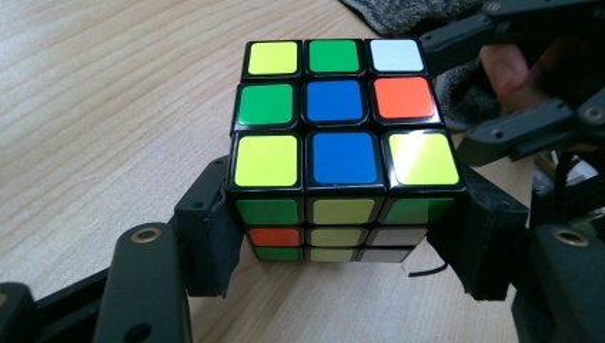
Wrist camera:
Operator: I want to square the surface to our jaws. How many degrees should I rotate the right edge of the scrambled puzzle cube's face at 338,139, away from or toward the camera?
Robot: turn it away from the camera by 2 deg
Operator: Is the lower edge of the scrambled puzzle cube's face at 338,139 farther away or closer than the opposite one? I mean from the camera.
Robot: closer
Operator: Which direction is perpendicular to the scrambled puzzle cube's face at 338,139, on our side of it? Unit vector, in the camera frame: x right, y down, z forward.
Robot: (-0.03, -0.50, -0.86)
